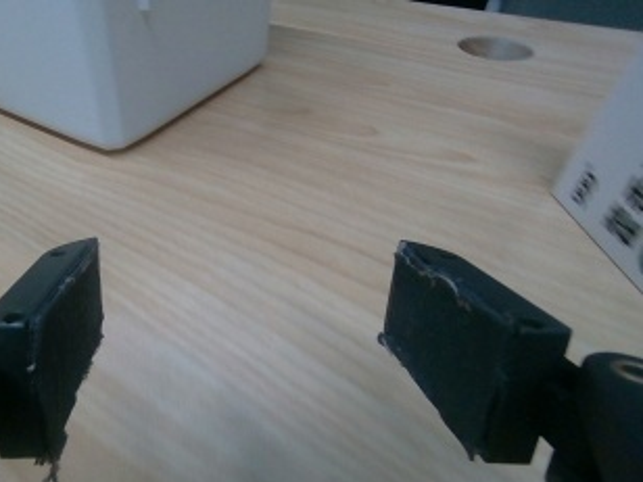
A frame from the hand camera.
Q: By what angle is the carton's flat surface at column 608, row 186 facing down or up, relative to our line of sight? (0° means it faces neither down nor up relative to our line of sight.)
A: 0 degrees
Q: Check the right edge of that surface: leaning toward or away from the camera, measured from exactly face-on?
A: Toward the camera
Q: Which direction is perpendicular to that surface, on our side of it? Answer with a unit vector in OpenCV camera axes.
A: (-0.98, 0.04, -0.20)
